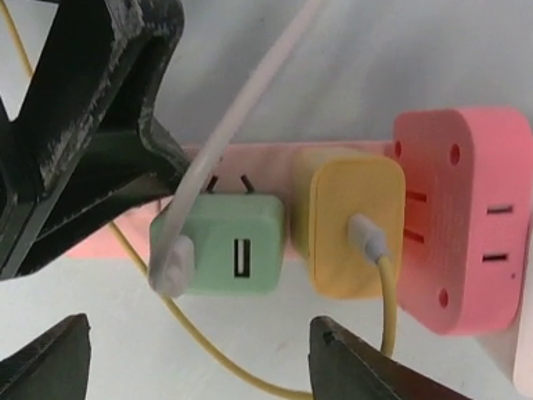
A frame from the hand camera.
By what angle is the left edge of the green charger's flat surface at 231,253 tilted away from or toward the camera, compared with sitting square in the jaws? 7 degrees away
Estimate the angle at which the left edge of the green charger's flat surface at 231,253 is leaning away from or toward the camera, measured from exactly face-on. 4 degrees away
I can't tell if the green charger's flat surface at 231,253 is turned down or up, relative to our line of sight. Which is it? down
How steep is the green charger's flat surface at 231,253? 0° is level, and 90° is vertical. 3 degrees
